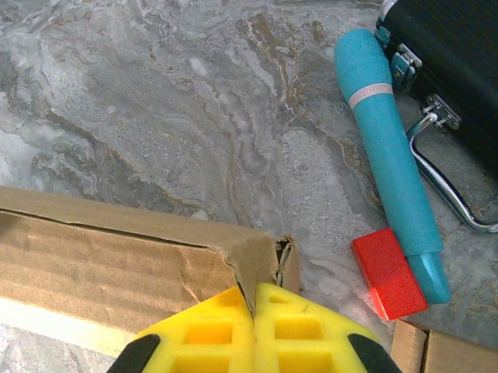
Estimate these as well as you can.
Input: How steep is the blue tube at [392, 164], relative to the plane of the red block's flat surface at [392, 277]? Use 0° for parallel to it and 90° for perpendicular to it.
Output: 4 degrees
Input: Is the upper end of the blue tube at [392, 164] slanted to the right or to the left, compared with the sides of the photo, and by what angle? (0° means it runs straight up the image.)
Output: Left by 18 degrees
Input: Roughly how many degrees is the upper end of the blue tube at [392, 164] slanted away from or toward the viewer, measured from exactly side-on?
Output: Away by 16 degrees
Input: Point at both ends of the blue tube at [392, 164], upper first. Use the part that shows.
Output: [349, 32] and [438, 303]
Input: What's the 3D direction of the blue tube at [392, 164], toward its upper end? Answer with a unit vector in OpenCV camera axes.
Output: [-0.17, -0.94, 0.28]
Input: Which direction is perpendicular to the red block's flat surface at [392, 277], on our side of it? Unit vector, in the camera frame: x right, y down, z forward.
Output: [-0.22, -0.30, -0.93]
